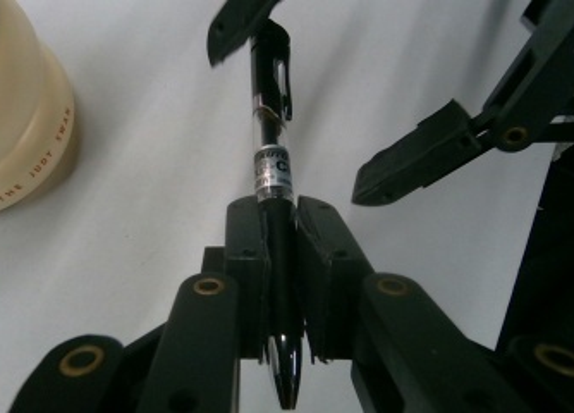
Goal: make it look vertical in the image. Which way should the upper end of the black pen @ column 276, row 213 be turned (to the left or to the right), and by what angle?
Turn it 3 degrees to the right.
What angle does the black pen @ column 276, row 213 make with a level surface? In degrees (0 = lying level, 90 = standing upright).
7 degrees.
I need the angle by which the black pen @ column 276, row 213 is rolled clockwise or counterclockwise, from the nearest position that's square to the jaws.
1 degree counterclockwise.
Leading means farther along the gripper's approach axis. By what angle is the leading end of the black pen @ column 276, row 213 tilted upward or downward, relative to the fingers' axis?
51 degrees upward.
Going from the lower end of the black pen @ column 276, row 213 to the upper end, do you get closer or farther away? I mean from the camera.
Farther away.
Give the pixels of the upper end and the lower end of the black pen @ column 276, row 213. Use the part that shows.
column 264, row 21 and column 288, row 408
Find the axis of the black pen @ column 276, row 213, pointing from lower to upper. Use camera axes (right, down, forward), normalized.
x=-0.07, y=-0.93, z=0.36
